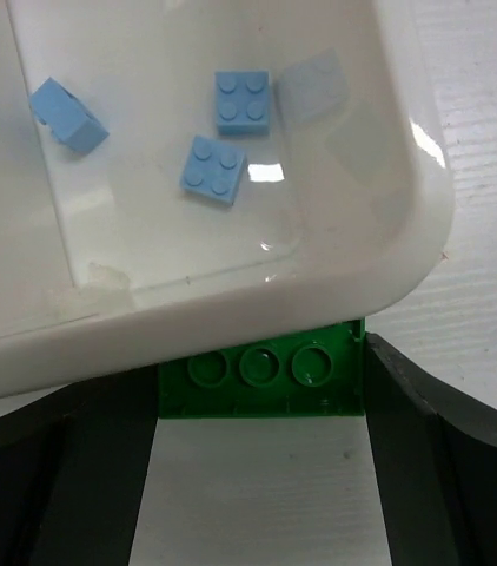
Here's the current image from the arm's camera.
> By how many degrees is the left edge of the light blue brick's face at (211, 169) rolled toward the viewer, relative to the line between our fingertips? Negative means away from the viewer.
1
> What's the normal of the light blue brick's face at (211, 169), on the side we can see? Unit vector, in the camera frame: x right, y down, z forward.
x=-0.05, y=0.07, z=-1.00
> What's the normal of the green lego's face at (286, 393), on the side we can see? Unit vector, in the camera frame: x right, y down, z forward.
x=-0.05, y=0.04, z=-1.00
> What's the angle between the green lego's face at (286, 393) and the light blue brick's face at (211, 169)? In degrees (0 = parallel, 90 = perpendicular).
2 degrees
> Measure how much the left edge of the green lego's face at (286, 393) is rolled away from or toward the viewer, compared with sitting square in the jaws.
toward by 1 degree
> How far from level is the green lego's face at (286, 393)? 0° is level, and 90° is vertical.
1 degree
